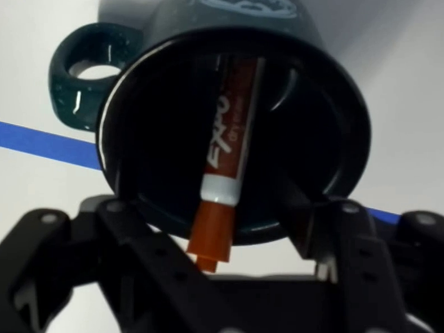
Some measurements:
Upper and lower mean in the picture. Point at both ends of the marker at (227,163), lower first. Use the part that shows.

(206,271) and (247,57)

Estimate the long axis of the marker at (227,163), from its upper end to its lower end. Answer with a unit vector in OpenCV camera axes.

x=-0.19, y=0.98, z=-0.12

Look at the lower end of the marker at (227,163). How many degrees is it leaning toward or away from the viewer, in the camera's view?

Toward by 8°

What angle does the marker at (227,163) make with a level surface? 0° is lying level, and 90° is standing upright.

45°

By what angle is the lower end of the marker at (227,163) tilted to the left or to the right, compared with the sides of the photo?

Left by 11°

